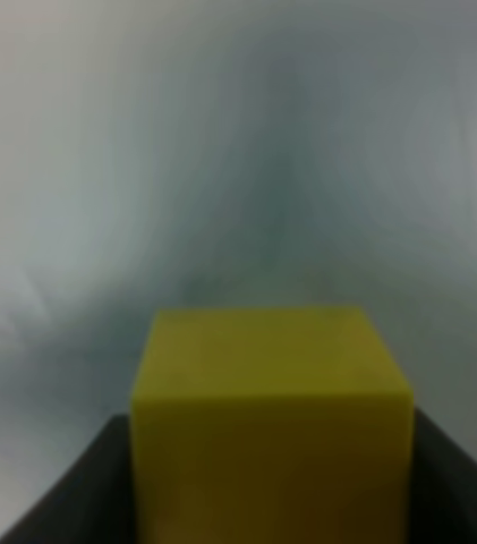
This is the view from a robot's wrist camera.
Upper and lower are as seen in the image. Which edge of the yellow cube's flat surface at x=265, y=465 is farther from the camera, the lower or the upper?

lower

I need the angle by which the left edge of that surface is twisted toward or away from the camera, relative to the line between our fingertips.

2° toward

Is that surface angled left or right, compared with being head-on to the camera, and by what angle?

5° right

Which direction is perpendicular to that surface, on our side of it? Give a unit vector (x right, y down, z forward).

x=0.04, y=0.18, z=-0.98

